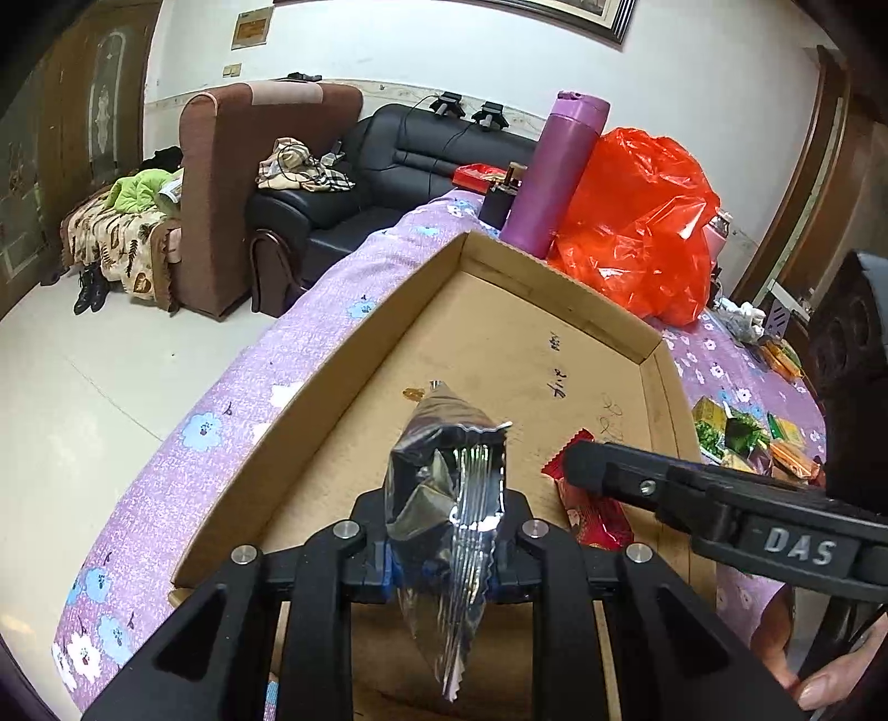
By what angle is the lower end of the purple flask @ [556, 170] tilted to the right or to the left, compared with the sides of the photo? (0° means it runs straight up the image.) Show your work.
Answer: Ends: lower [521, 249]; upper [589, 93]
Result: left by 24°
